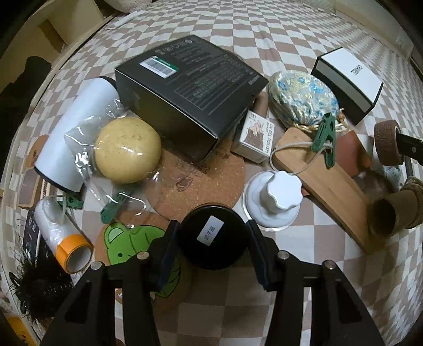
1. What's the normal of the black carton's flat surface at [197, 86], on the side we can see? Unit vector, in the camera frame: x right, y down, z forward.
[0.29, -0.28, -0.91]
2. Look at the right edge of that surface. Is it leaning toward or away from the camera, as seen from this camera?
away from the camera
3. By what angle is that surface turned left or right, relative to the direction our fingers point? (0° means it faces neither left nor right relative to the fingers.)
right by 18 degrees
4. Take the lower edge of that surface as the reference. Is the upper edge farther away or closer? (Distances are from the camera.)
farther away
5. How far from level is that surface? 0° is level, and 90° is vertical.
19 degrees
